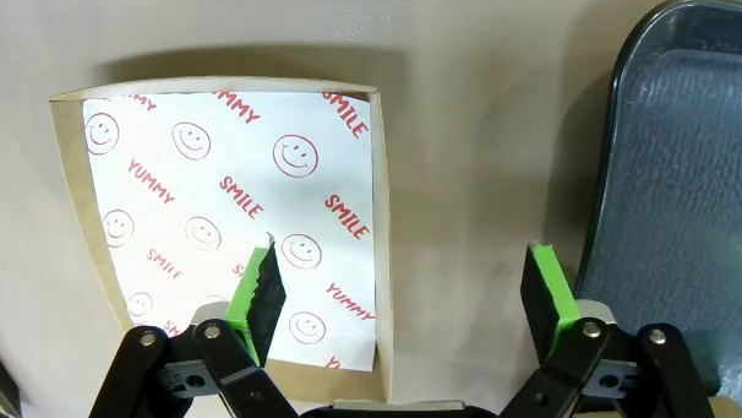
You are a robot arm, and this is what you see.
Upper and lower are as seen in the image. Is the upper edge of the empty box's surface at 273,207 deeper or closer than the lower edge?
Closer.

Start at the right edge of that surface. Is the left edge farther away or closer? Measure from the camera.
Farther away.

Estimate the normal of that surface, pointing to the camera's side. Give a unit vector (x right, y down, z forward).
(-0.14, 0.50, -0.85)

